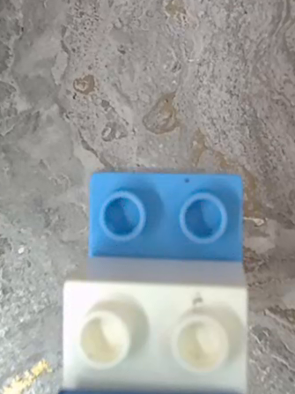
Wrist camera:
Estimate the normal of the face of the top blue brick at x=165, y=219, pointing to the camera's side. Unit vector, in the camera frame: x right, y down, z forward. [-0.01, -0.14, -0.99]
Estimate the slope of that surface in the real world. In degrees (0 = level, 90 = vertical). 15 deg
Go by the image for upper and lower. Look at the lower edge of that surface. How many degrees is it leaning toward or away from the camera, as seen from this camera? toward the camera by 6 deg
